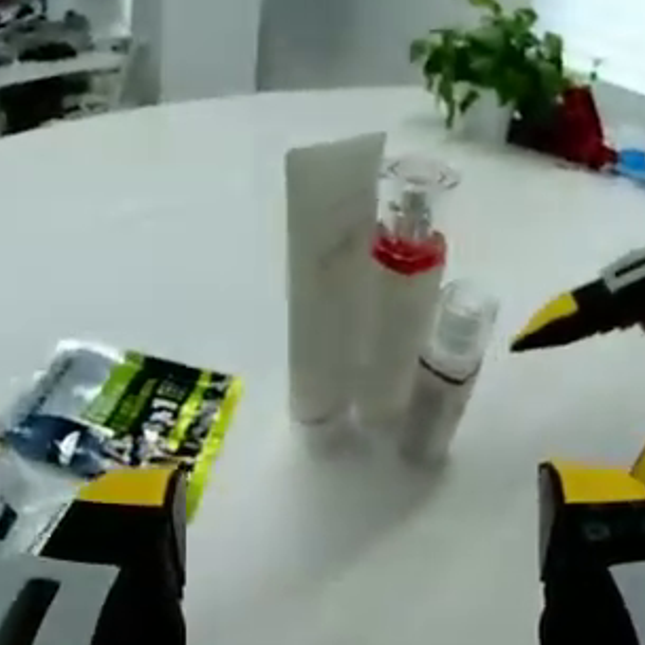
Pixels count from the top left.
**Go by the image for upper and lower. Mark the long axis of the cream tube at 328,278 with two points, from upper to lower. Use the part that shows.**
339,130 and 319,427

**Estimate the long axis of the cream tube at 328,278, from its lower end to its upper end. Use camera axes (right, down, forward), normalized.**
(0.05, -0.81, -0.59)

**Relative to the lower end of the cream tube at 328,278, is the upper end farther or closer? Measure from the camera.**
Closer.

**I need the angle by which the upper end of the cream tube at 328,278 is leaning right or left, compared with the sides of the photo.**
4° right.

